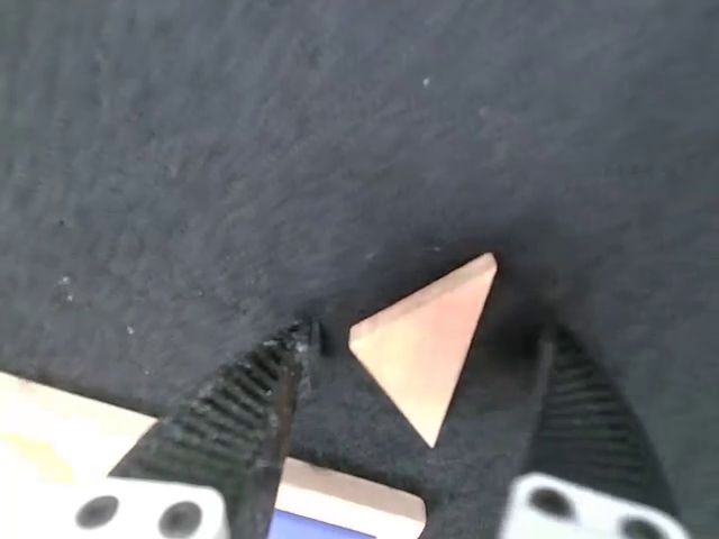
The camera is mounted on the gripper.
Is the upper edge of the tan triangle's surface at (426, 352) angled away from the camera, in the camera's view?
nope
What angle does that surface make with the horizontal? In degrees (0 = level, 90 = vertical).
5°
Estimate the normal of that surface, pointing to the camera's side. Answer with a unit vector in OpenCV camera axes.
[0.03, 0.40, -0.92]
